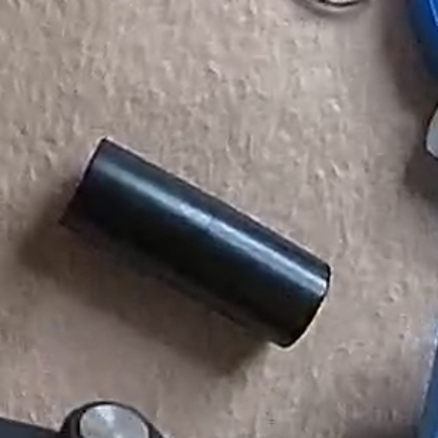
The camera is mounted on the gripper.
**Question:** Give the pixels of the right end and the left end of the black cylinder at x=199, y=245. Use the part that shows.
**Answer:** x=315, y=311 and x=79, y=179

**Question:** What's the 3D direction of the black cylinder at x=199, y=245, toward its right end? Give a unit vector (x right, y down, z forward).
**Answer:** (0.86, 0.46, 0.22)

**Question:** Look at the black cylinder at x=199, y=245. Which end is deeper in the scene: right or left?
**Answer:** the right end

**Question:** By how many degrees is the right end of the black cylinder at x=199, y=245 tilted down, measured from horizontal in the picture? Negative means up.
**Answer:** 29

